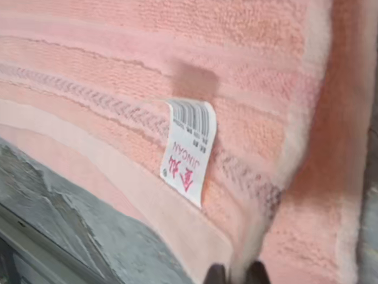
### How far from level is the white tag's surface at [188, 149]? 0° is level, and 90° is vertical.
5 degrees

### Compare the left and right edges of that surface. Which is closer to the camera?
right

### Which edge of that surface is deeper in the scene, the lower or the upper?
lower

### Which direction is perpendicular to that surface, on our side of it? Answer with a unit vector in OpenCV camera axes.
(-0.62, 0.39, -0.68)

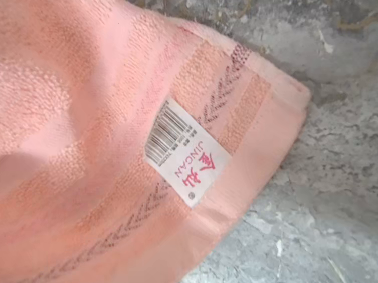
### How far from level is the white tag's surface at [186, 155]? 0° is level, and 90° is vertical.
8 degrees

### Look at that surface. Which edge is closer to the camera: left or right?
right

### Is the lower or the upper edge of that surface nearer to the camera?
upper

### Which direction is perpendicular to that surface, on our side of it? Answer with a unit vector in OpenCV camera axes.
(-0.26, 0.14, -0.96)

